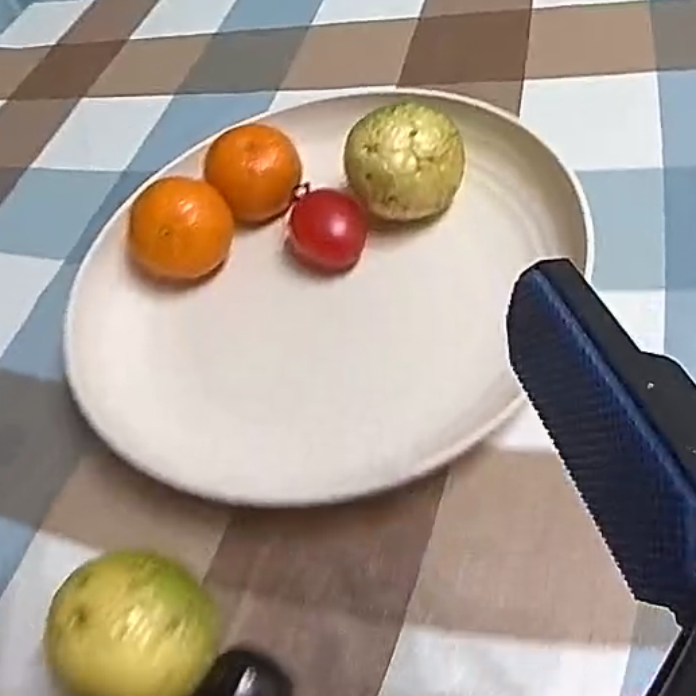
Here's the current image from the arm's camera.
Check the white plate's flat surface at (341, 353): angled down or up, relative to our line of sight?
Up.
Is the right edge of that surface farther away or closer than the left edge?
Closer.
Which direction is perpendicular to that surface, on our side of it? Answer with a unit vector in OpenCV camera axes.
(-0.22, -0.58, -0.78)
